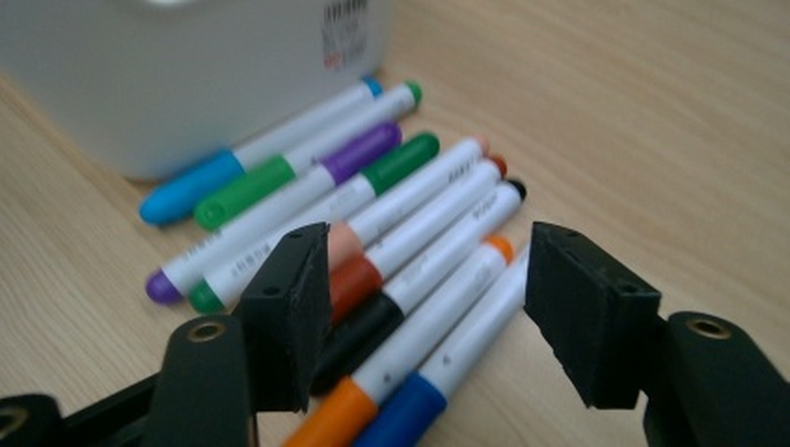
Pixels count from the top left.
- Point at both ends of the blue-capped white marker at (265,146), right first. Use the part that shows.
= (379,83) and (140,217)
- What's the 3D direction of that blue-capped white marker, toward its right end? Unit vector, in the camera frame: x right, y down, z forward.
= x=0.73, y=-0.55, z=0.41
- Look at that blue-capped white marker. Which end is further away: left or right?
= Right.
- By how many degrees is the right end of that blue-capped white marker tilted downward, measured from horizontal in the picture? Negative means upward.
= -29
